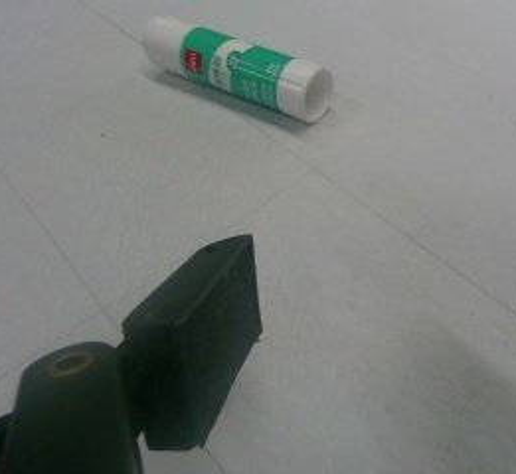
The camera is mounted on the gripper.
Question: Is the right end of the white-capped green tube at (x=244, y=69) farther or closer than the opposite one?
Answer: closer

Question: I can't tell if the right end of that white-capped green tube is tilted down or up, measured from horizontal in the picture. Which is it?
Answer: down

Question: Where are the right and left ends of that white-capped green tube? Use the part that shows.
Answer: (x=330, y=100) and (x=144, y=34)

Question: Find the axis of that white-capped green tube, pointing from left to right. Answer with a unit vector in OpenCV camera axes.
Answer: [0.79, 0.39, -0.48]

